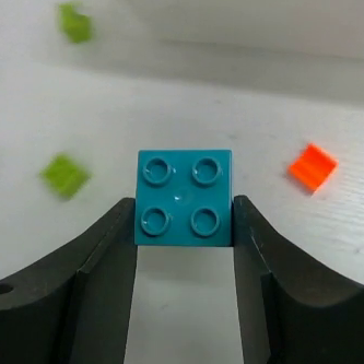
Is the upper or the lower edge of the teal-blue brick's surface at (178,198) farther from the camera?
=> Upper
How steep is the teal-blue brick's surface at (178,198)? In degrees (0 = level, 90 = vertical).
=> 5°
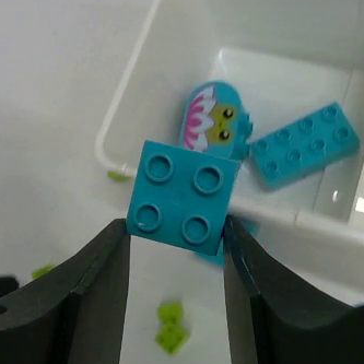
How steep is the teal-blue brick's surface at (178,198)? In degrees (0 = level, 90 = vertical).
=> 17°
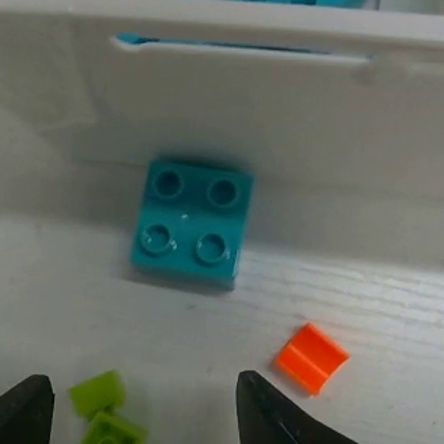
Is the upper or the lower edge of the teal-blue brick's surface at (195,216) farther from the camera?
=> Upper
